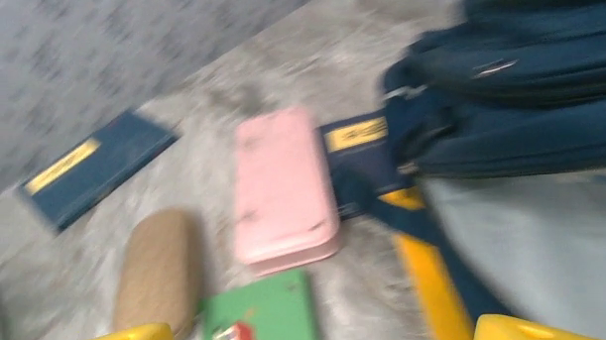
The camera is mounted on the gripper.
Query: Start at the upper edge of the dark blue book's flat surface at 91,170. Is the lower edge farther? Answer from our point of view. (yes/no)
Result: no
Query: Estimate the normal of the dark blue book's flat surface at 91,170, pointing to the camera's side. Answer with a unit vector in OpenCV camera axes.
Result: (-0.22, -0.68, -0.70)
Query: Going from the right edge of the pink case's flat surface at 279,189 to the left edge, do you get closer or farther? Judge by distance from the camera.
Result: farther
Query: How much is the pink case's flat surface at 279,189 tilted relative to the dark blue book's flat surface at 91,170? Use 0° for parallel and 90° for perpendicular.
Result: 3 deg
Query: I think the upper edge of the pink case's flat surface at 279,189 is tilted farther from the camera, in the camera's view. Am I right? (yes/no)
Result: yes
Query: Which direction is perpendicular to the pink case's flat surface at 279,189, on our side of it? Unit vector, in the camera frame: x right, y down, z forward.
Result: (-0.25, -0.69, -0.68)
